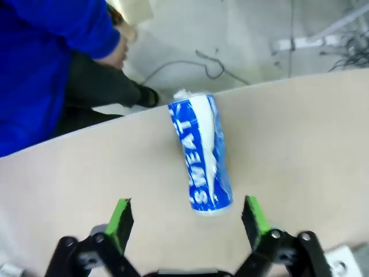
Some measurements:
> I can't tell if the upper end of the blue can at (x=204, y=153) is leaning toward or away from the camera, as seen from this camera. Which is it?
Toward the camera.
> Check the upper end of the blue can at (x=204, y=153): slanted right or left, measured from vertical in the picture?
Left.
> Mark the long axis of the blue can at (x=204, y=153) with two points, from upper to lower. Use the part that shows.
(x=193, y=95) and (x=213, y=212)
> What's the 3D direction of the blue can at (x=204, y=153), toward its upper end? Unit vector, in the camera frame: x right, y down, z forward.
(-0.19, -0.97, -0.13)
